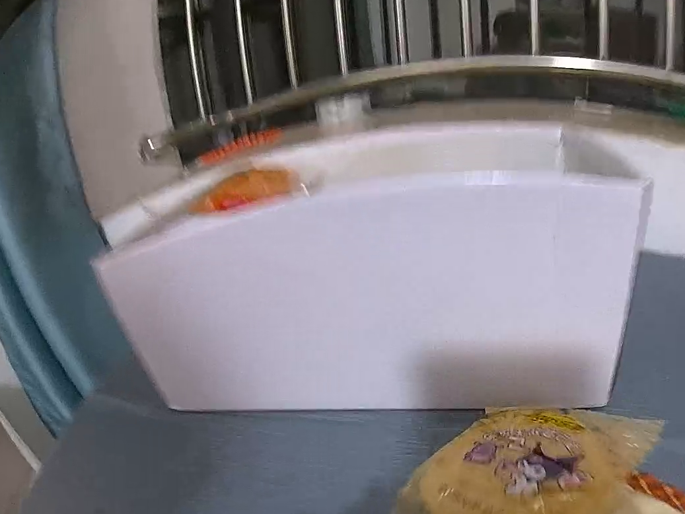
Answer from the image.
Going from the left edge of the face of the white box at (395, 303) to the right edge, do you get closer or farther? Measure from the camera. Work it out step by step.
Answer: Normal (right, down, forward): x=-0.30, y=0.42, z=-0.85
Result: Closer
